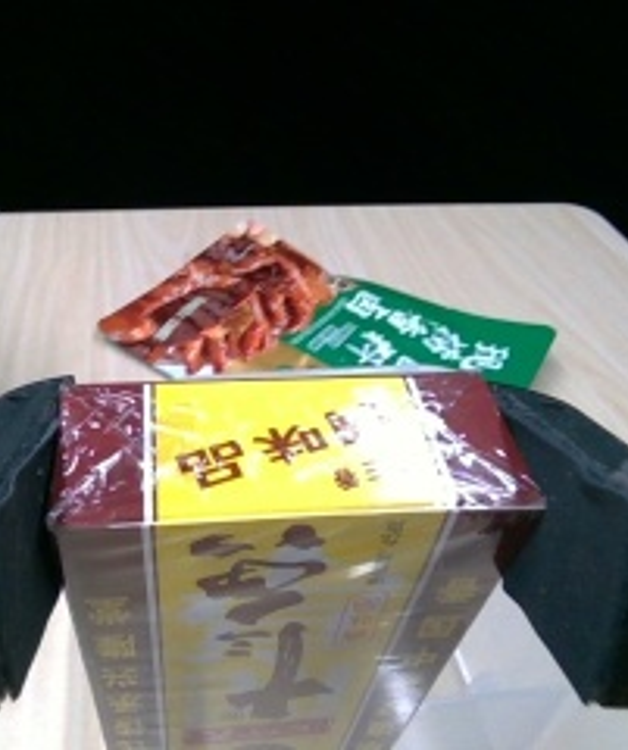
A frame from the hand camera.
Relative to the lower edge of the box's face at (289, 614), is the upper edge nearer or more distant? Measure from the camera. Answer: nearer
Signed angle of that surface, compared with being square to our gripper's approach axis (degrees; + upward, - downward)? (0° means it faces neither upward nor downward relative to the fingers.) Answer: -24
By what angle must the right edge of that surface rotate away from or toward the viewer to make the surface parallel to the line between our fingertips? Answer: turn it 5° toward the viewer
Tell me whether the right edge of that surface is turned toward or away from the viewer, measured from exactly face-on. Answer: away from the viewer
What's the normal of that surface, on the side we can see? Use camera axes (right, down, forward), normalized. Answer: [0.19, 0.67, -0.72]
